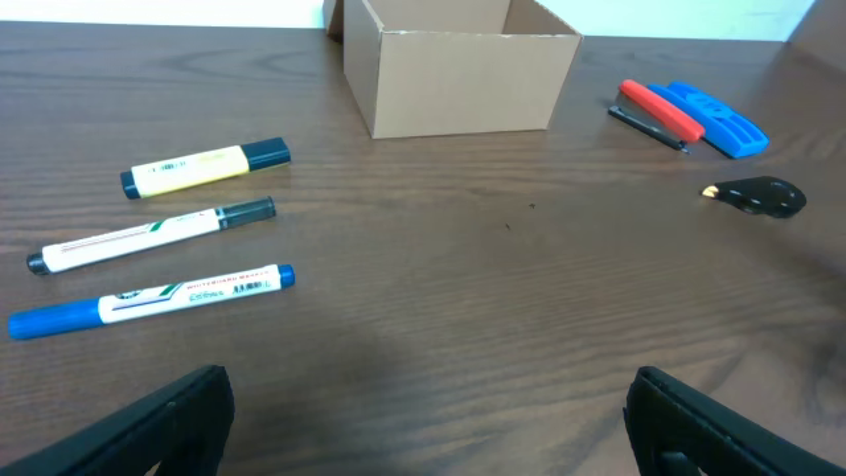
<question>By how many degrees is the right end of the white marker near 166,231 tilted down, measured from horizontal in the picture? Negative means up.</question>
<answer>-14</answer>
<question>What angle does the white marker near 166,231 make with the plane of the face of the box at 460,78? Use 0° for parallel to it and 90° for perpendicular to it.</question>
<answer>12 degrees</answer>
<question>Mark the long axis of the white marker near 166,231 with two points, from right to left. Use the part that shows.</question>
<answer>273,205 and 27,265</answer>
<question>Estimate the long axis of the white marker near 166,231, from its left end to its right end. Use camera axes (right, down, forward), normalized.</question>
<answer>(0.86, -0.27, 0.43)</answer>
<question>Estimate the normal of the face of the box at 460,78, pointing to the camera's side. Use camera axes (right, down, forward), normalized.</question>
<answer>(0.30, 0.75, -0.59)</answer>
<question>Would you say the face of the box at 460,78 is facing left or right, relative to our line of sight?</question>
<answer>Right</answer>
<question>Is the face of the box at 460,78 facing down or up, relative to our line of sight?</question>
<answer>Down</answer>
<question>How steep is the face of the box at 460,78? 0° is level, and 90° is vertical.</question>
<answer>87 degrees</answer>
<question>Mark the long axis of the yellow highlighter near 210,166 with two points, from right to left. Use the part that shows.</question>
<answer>288,148 and 122,187</answer>
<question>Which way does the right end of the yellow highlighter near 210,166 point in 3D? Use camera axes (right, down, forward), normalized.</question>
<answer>(0.84, -0.32, 0.44)</answer>
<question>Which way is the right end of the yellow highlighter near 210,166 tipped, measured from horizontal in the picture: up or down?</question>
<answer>Up</answer>
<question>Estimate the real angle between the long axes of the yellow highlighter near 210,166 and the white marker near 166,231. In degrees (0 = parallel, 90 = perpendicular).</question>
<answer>3 degrees</answer>
